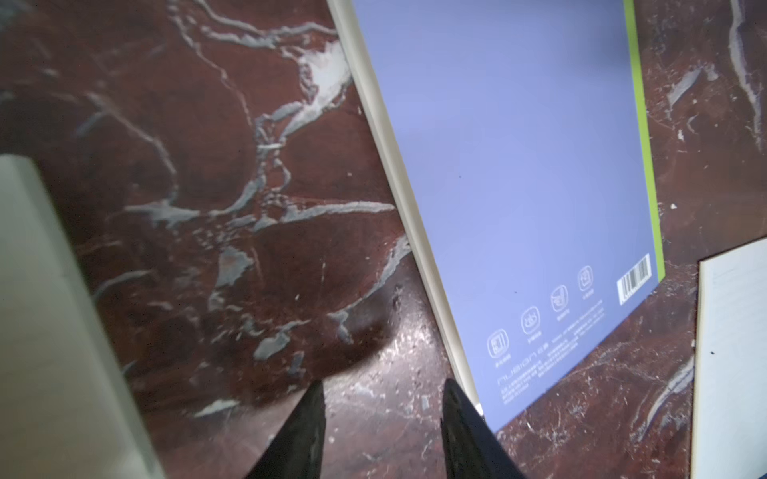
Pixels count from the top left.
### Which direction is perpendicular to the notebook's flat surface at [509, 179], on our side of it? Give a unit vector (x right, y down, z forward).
x=0.33, y=0.10, z=-0.94

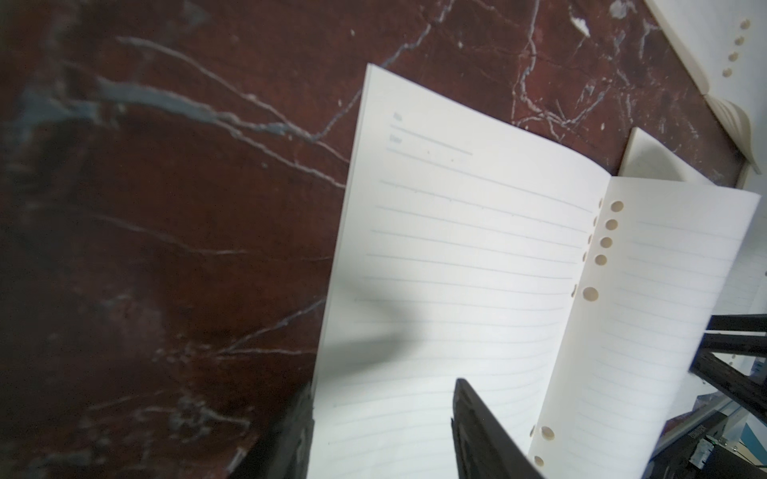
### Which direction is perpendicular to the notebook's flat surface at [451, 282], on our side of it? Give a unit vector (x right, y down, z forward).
x=0.42, y=0.23, z=-0.88

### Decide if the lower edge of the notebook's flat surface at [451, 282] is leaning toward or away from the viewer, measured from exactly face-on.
away

